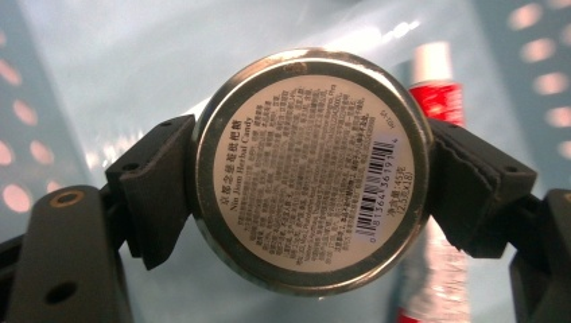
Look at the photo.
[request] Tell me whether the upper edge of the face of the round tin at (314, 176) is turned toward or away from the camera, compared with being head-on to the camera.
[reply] Toward.
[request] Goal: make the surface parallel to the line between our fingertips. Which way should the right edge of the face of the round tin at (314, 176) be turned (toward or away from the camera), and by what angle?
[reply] 0°.
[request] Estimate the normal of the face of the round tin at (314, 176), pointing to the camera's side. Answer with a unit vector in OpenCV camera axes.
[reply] [0.01, 0.14, -0.99]
